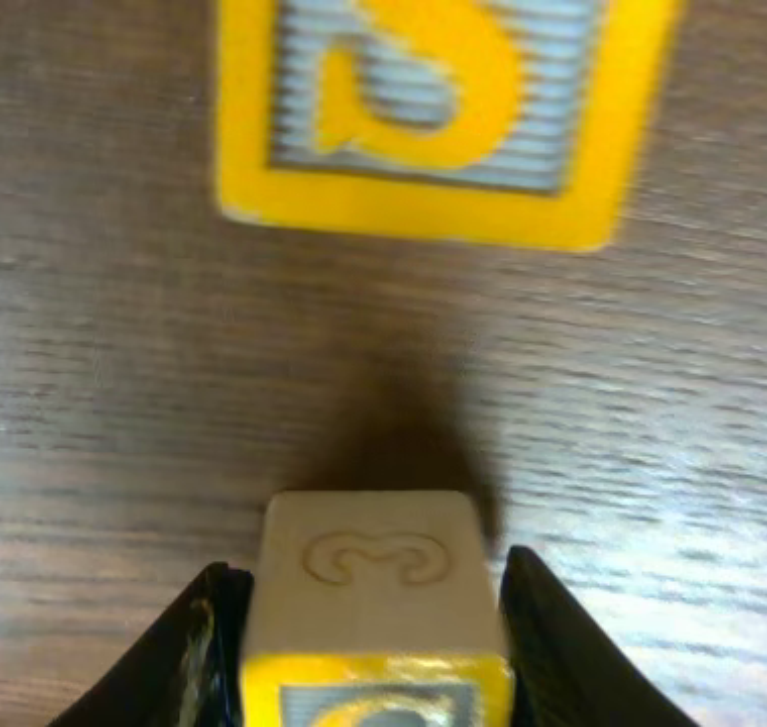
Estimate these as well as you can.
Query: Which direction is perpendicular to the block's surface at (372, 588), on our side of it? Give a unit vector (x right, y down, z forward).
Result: (0.02, -0.89, -0.45)
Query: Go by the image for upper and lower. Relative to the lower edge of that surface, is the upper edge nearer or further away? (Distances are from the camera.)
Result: Further away.
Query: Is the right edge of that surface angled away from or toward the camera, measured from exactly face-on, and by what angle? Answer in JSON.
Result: {"direction": "away", "degrees": 1}
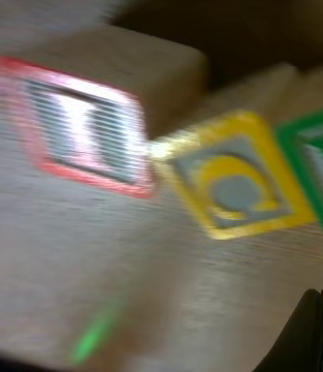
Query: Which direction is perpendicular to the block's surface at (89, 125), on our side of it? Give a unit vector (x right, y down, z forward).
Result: (-0.54, 0.56, -0.63)
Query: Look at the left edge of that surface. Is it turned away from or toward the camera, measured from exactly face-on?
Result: Away.
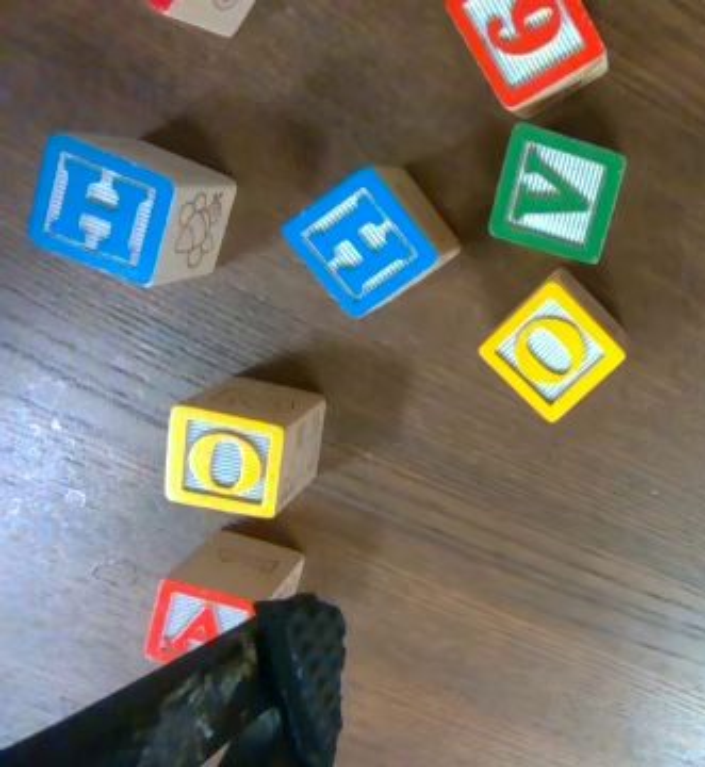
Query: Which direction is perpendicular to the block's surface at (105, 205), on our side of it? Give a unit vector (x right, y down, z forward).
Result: (-0.35, 0.26, -0.90)
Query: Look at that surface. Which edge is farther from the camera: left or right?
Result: Left.
